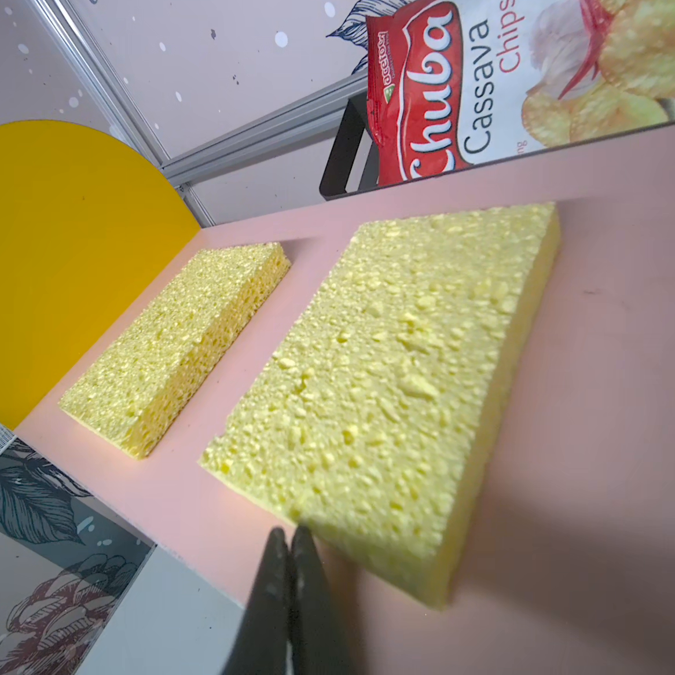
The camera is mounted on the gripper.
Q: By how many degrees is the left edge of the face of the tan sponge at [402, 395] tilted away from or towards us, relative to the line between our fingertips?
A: 26 degrees away from us
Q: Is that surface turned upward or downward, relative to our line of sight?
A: upward
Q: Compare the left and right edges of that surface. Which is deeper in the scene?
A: the left edge
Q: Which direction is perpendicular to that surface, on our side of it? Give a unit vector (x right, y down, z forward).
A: (-0.37, -0.66, -0.65)
